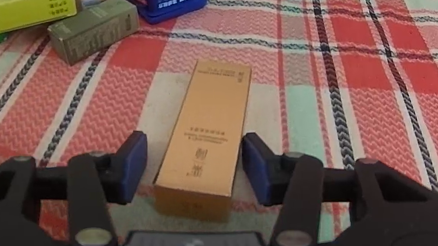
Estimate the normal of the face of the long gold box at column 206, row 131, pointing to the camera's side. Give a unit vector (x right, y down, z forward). [0.02, -0.63, -0.78]
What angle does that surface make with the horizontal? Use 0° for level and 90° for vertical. 1°
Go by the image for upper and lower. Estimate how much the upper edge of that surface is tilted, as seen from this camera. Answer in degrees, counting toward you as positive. -38
